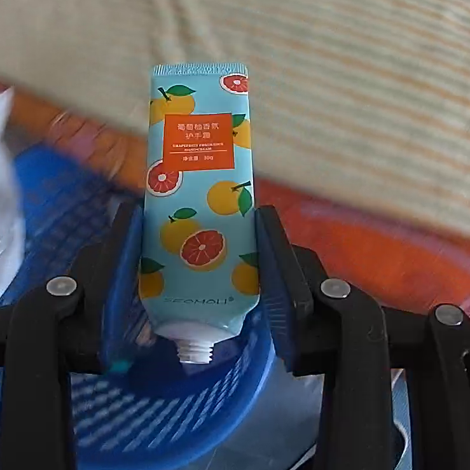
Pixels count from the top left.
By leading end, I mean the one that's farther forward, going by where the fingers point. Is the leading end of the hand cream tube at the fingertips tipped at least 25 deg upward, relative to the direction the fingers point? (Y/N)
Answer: Y
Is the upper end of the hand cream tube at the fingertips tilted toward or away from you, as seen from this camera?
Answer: away
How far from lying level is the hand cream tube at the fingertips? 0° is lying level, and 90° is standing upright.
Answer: 5 deg
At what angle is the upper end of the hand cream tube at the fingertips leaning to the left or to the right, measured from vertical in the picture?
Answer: 1 deg right
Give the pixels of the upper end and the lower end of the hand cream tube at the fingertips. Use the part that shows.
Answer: (x=201, y=61) and (x=194, y=364)
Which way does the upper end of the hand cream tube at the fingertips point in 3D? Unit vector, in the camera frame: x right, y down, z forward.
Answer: x=-0.01, y=-0.97, z=0.22
